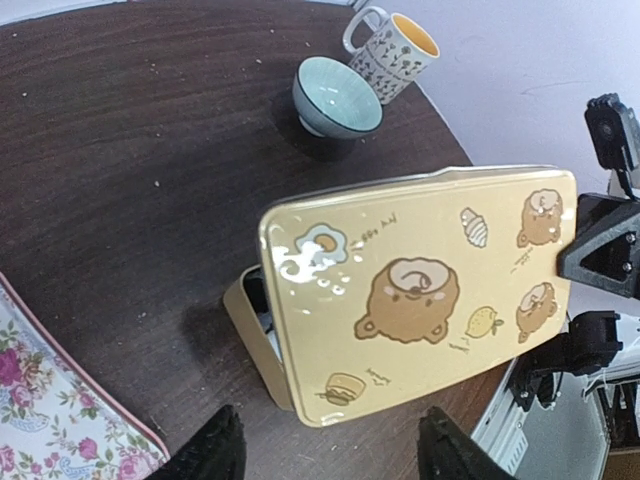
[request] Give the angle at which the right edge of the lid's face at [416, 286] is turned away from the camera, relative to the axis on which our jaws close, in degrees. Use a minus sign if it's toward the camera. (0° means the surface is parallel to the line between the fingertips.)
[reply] 13
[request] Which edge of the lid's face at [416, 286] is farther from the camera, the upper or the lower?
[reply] the lower edge
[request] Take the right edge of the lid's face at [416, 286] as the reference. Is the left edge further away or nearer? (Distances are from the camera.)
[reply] nearer
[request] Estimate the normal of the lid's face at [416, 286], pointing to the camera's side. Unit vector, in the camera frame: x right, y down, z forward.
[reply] x=0.20, y=0.18, z=-0.96
